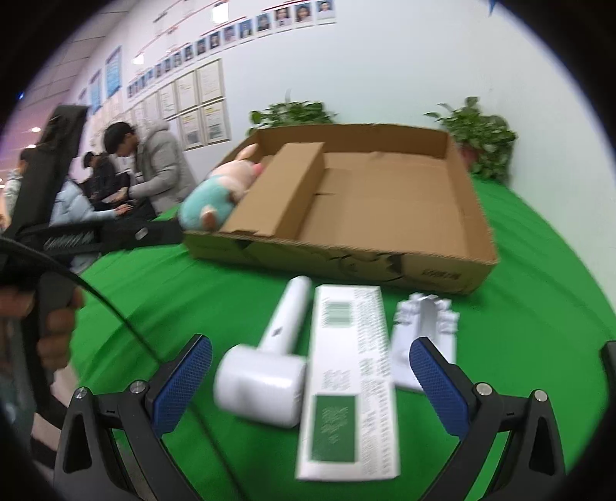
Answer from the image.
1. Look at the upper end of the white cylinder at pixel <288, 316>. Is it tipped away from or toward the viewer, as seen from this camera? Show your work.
Ends: upper <304, 276>; lower <273, 356>
Axis, lower to upper (right, down, forward): x=0.20, y=-0.45, z=0.87
Result: Away
